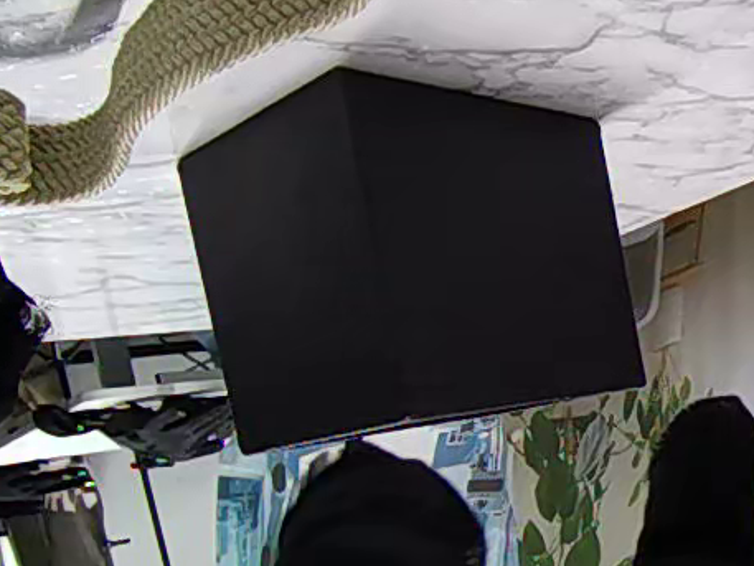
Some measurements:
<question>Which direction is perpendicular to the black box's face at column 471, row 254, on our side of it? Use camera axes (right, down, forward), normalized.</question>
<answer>[0.49, -0.18, -0.85]</answer>
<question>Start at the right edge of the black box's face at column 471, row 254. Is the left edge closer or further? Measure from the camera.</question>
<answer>Closer</answer>
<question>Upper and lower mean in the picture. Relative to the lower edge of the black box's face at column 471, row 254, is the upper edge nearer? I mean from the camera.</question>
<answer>Nope</answer>
